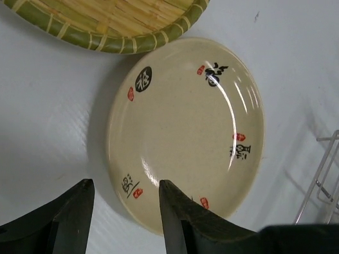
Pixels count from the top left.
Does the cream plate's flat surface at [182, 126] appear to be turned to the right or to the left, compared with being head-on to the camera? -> To the right
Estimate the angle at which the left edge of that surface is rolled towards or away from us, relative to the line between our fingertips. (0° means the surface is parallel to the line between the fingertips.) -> Towards us by 27 degrees
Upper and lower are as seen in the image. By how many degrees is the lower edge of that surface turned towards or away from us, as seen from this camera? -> Away from us by 3 degrees
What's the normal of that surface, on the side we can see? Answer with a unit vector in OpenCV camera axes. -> x=0.57, y=0.04, z=-0.82
